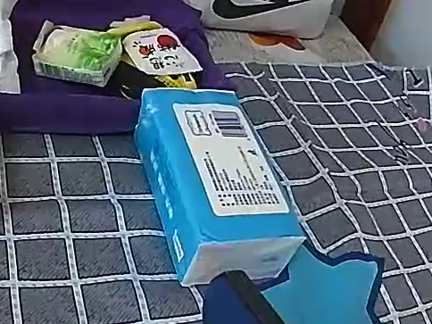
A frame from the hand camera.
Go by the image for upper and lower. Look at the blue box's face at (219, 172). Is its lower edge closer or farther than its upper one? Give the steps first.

Normal (right, down, forward): (0.33, -0.68, -0.65)
Result: closer

